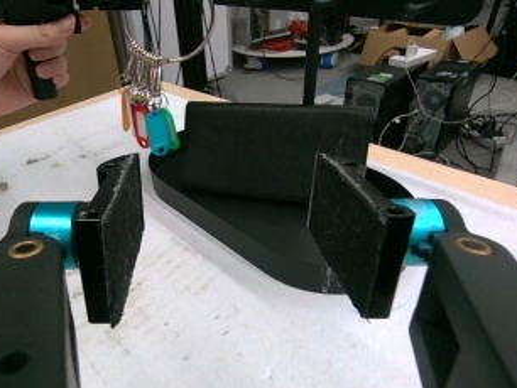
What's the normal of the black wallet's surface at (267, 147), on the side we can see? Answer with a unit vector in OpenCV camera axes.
x=-0.22, y=0.07, z=-0.97
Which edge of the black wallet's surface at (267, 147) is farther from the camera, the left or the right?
The left edge.
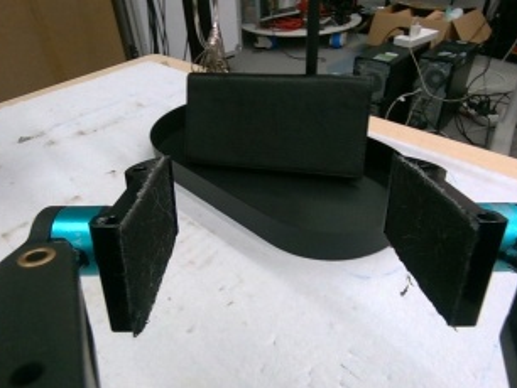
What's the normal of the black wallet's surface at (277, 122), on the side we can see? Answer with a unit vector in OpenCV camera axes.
x=-0.26, y=0.12, z=-0.96
